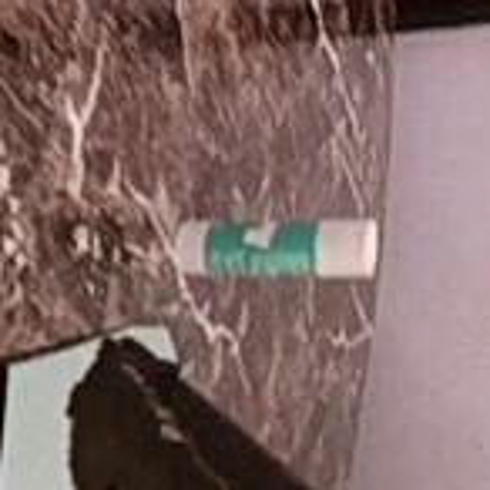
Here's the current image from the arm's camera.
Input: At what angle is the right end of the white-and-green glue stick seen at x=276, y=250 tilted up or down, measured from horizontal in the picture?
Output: 0°
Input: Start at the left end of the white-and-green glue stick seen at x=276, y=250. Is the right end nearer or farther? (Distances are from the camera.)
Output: Nearer
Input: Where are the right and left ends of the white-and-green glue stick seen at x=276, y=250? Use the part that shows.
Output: x=378, y=249 and x=175, y=248
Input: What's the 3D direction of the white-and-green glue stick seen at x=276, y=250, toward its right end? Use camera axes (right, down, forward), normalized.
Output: [0.95, 0.04, -0.32]
